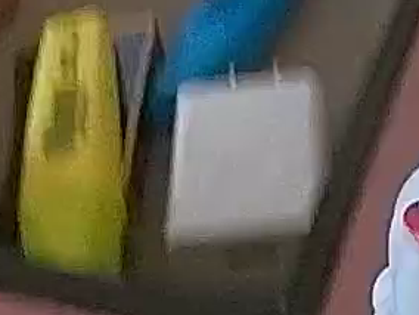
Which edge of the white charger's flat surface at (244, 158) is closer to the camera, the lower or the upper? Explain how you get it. Normal (right, down, forward): [-0.22, -0.68, -0.70]
Result: Lower.
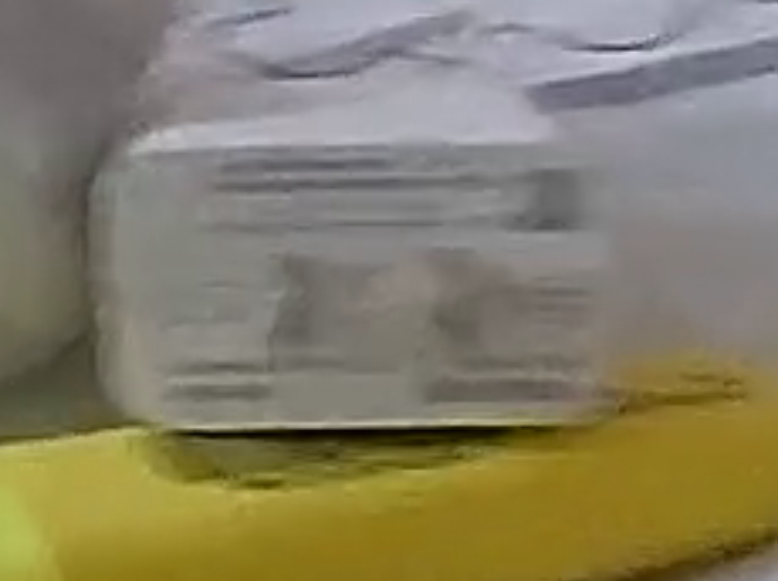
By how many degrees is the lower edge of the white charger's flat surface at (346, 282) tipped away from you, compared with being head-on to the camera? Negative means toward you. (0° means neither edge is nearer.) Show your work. Normal (right, down, forward): [0.08, 0.11, -0.99]
Result: 6
